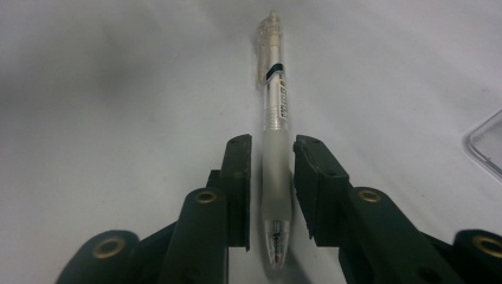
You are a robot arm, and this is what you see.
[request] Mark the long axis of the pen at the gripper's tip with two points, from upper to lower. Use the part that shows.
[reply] (x=268, y=11) and (x=280, y=269)
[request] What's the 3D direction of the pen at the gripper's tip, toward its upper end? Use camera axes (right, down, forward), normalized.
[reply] x=0.01, y=-0.86, z=0.51
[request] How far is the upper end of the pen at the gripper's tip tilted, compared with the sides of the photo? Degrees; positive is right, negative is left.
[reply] -3
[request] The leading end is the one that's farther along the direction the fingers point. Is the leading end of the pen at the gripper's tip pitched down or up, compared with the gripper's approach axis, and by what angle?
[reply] 41 deg up.
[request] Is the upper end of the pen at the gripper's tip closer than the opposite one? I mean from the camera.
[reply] No.
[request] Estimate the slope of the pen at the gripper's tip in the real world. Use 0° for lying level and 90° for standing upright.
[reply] 1 deg.
